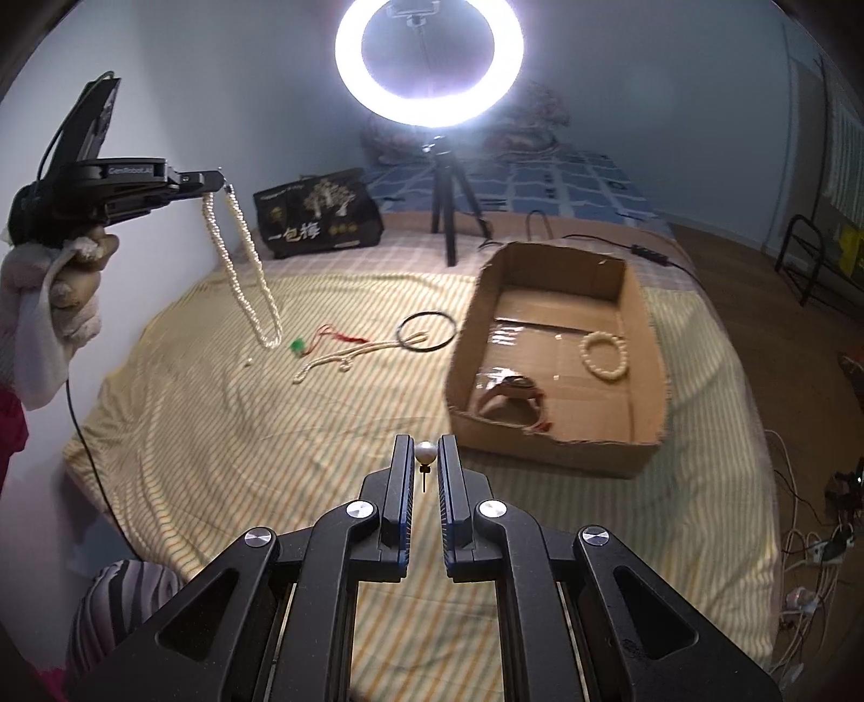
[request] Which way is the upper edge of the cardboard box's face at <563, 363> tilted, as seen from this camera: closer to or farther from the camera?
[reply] farther
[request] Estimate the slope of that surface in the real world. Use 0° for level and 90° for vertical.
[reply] 0°
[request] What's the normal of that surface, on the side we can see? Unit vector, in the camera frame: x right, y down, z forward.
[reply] (-0.12, -0.71, -0.69)
